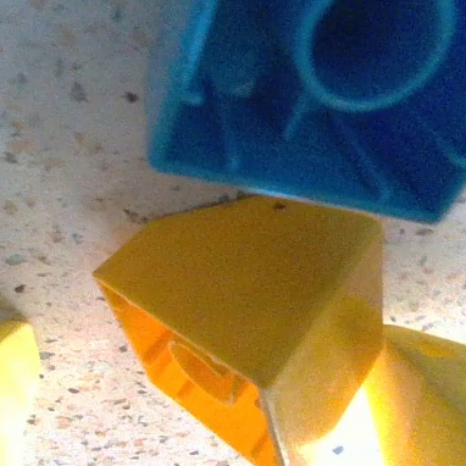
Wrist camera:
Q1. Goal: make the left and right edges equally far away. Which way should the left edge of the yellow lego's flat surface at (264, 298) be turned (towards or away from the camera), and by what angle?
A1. Turn it towards the camera by 5 degrees

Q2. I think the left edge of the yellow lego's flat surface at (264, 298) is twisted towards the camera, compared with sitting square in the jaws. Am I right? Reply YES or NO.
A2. NO

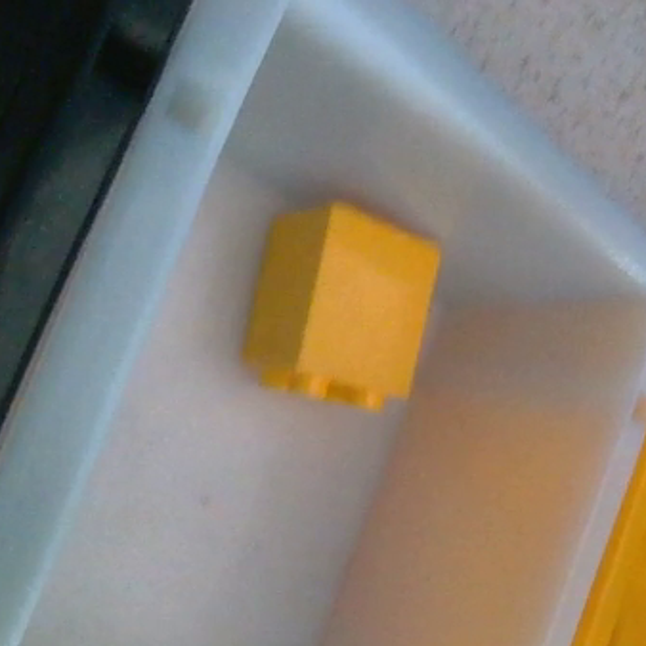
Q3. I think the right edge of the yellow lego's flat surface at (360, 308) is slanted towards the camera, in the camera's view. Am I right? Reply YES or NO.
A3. NO

